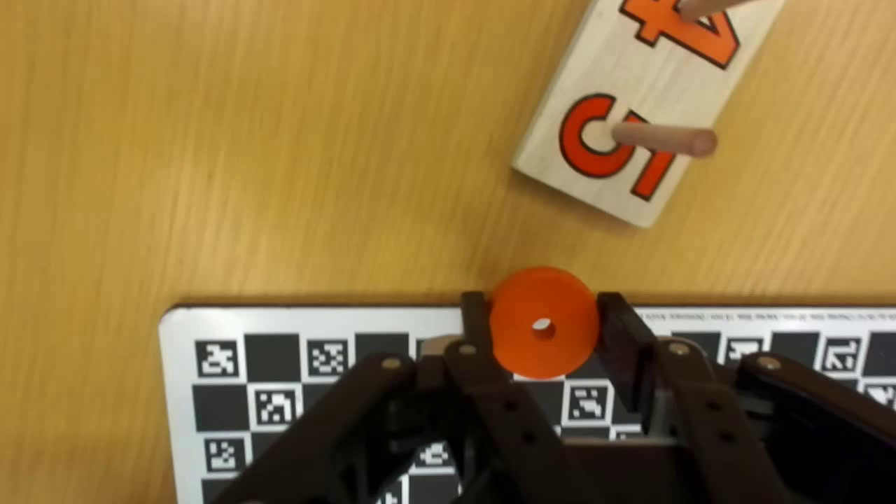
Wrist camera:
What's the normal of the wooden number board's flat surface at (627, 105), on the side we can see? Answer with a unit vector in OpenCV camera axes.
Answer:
[0.06, 0.31, -0.95]
